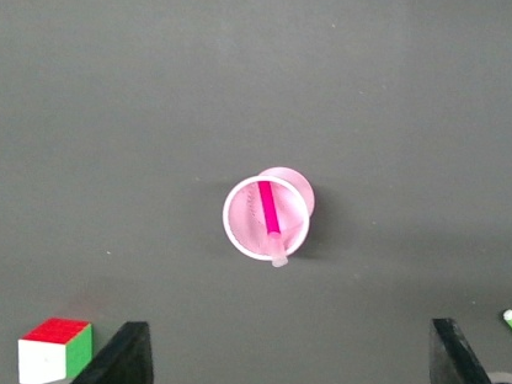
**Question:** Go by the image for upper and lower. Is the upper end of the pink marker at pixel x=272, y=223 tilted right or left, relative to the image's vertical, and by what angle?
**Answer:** 11° left

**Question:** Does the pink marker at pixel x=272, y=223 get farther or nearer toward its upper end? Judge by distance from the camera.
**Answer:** farther

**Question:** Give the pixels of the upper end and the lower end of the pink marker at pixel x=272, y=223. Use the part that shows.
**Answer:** x=263, y=180 and x=280, y=266

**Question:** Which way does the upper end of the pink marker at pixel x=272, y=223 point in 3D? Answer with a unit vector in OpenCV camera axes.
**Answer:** [-0.12, -0.72, 0.69]

